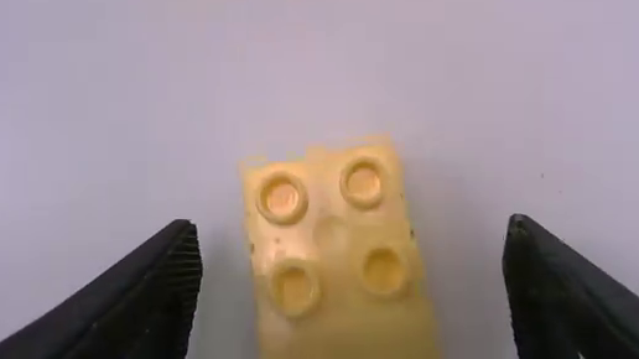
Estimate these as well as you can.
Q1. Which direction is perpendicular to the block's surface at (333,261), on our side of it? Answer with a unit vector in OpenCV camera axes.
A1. x=-0.03, y=-0.03, z=-1.00

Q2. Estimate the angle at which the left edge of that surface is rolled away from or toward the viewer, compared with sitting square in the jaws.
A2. Toward the viewer by 2°.

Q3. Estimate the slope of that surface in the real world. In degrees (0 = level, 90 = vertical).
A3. 8°.

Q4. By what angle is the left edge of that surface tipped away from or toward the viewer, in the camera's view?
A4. 0°.

